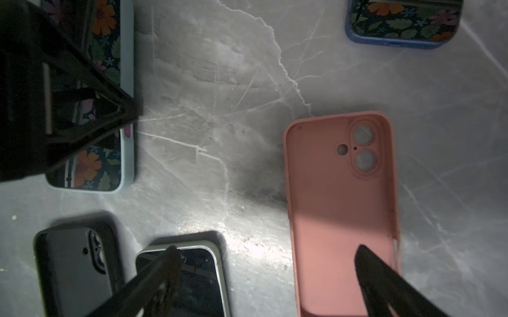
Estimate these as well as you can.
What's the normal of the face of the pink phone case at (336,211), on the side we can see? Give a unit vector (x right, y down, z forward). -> x=-0.18, y=0.07, z=-0.98
